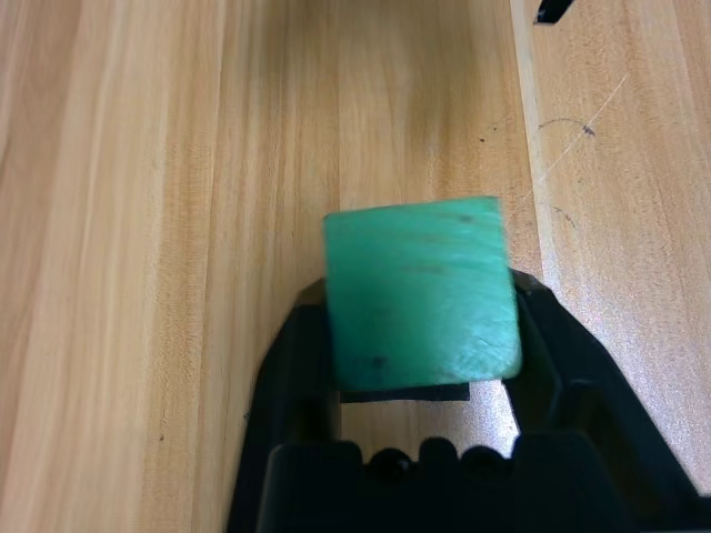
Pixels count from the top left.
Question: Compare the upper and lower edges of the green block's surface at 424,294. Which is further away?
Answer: the upper edge

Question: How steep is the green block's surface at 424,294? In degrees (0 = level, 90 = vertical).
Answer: 1 degree

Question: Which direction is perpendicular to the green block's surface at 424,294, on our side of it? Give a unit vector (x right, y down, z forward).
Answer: x=-0.10, y=-0.21, z=-0.97

